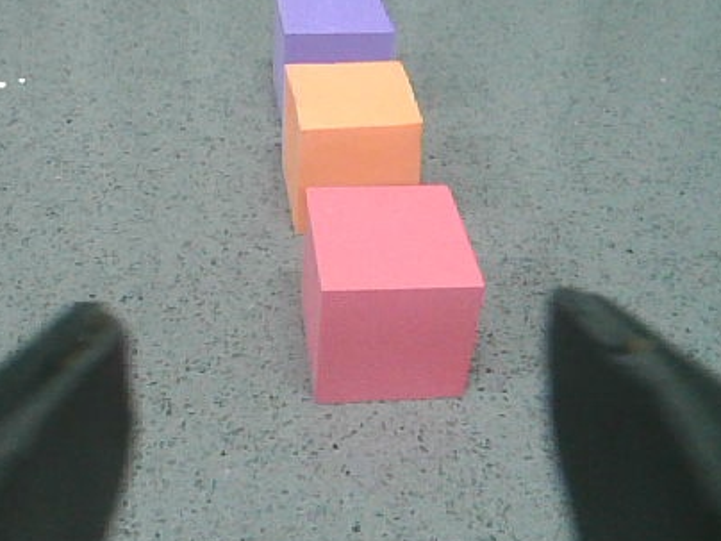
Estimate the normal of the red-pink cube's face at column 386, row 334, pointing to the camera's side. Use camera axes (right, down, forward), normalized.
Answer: [0.11, 0.67, -0.73]
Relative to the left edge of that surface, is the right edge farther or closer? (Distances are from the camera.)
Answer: farther
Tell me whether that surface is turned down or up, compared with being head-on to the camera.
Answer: down
